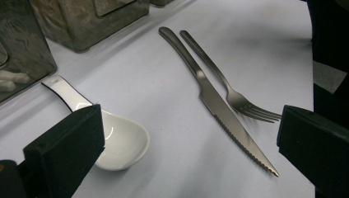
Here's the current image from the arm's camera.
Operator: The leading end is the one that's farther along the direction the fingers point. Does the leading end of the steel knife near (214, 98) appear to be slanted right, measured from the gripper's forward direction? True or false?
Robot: false
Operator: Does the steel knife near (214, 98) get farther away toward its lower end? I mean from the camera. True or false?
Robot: false
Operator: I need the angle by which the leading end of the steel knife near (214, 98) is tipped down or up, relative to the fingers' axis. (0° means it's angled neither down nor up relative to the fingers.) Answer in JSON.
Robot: {"direction": "up", "degrees": 36}
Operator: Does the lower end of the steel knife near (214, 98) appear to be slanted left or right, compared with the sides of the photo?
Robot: right
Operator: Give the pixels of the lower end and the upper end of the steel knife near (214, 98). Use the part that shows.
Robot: (269, 180) and (164, 24)
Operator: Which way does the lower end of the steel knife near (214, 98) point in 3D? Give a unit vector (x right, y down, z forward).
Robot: (0.38, 0.74, -0.55)
